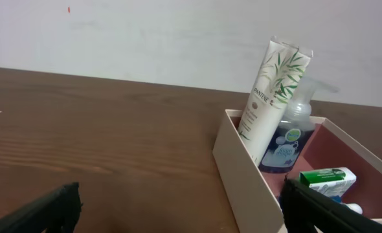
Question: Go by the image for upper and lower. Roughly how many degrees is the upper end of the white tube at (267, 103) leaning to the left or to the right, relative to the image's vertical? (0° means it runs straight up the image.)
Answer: to the right by 22°

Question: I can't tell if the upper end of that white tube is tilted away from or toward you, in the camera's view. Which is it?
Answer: toward me

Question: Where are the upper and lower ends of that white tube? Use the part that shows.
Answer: (292, 40) and (244, 160)

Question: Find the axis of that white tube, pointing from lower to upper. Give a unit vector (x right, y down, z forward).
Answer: (0.20, -0.87, -0.45)

